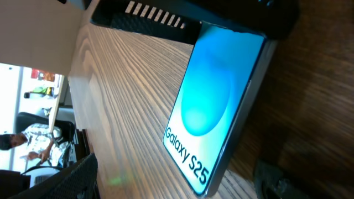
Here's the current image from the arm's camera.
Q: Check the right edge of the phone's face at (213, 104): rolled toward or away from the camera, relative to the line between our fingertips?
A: Toward the camera
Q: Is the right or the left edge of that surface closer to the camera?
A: The right edge
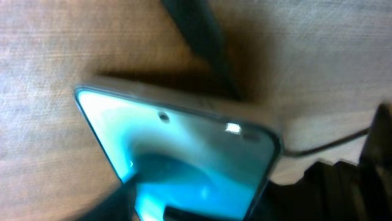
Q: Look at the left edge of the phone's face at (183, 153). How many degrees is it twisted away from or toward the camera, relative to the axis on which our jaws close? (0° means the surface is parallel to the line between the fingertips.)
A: Away from the camera by 12°
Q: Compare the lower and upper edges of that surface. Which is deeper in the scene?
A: The lower edge
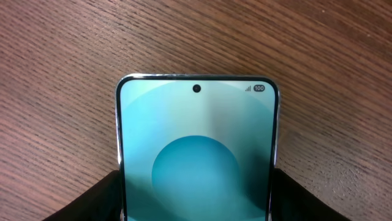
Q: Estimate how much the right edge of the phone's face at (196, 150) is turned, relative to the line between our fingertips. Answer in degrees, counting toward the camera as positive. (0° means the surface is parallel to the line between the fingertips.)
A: 0
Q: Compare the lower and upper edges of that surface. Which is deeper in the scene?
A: The lower edge
